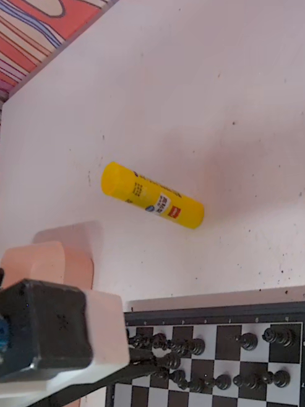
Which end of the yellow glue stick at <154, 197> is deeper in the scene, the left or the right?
right
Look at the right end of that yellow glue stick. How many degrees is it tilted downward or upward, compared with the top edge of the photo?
24° down
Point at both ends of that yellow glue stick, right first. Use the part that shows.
<203, 219> and <102, 174>
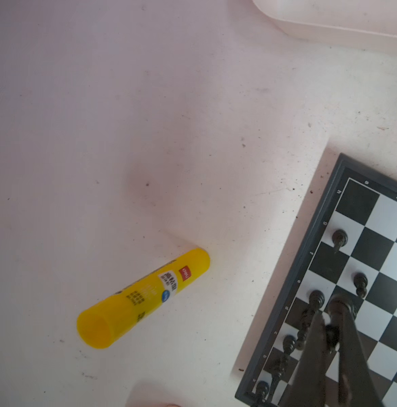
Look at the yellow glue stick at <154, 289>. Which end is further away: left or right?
right
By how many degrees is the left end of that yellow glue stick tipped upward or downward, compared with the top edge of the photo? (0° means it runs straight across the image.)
34° down
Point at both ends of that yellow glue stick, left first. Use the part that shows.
<81, 339> and <207, 253>
